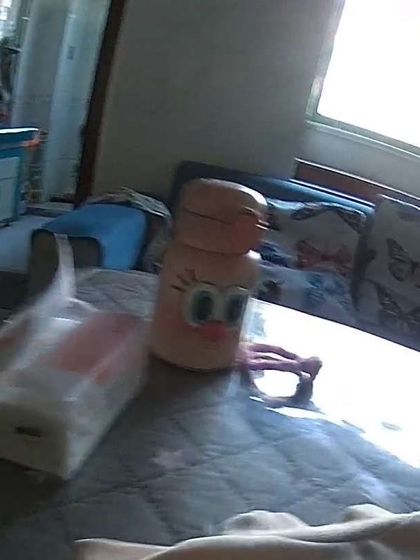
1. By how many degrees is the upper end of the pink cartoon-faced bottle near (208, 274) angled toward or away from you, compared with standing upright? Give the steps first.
Ends: upper (228, 182); lower (189, 368)
Axis, lower to upper (right, down, forward): [0.20, -0.96, -0.19]
Up: [0.20, -0.93, -0.31]
Result: 7 degrees away
